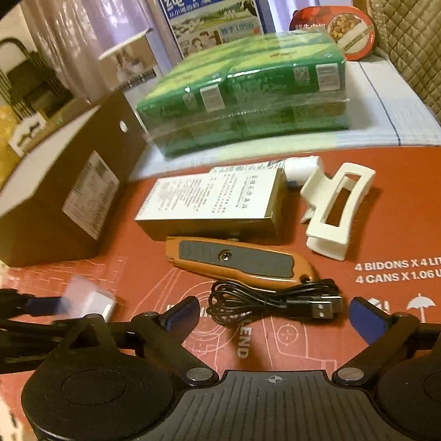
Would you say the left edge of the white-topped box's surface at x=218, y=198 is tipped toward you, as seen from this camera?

No

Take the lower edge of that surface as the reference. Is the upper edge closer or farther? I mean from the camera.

Farther

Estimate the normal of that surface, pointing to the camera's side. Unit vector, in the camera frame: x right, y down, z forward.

[-0.36, -0.61, -0.70]

